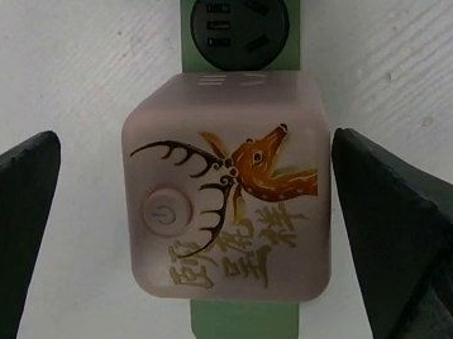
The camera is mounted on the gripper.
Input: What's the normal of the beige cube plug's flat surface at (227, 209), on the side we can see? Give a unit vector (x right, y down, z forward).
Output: x=-0.12, y=0.35, z=-0.93
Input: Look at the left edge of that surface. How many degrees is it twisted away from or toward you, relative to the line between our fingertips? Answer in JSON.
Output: {"direction": "away", "degrees": 8}
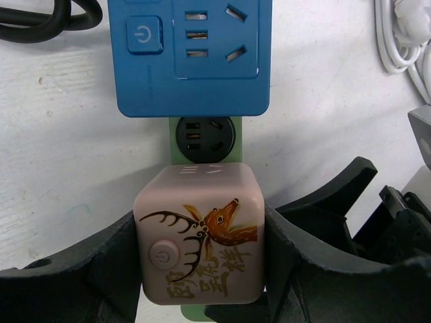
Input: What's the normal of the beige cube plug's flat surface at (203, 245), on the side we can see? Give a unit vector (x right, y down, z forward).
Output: x=-0.02, y=0.17, z=-0.99
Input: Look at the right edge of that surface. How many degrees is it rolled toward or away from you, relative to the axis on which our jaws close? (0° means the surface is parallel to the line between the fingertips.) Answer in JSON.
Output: {"direction": "toward", "degrees": 1}
